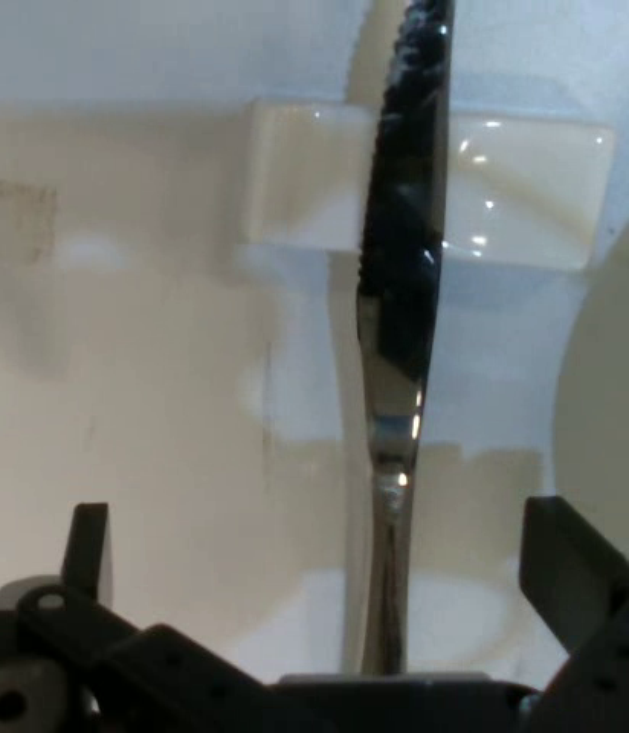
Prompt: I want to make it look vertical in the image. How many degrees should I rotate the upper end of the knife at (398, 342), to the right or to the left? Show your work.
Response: Ends: upper (417, 0); lower (383, 675)
Result: turn it 3° left

